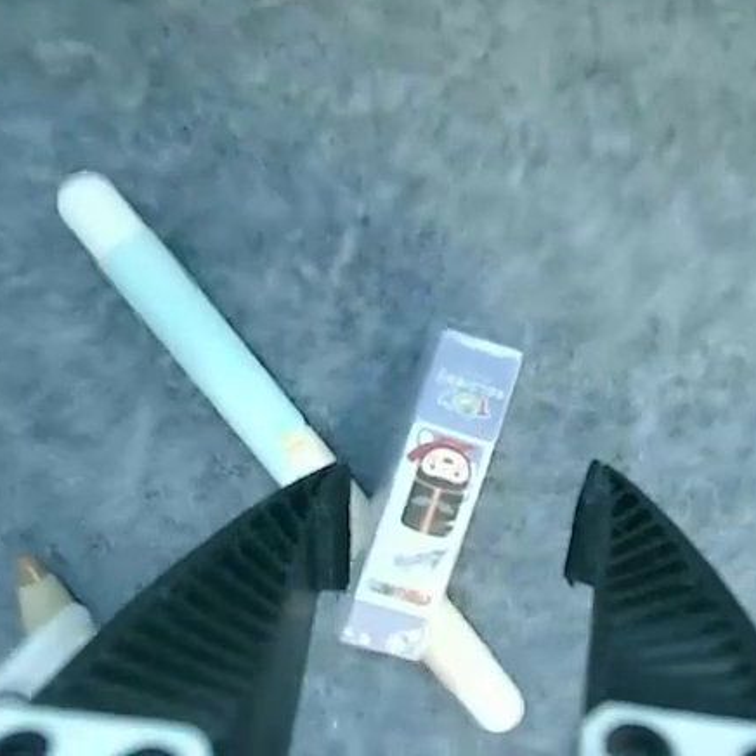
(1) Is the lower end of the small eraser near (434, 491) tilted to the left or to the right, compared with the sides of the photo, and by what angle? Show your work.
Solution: Ends: lower (381, 657); upper (483, 338)
Result: 18° to the left
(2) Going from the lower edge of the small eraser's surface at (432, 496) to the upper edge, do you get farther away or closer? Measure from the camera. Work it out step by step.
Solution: Normal (right, down, forward): [0.06, 0.08, -0.99]
Result: closer
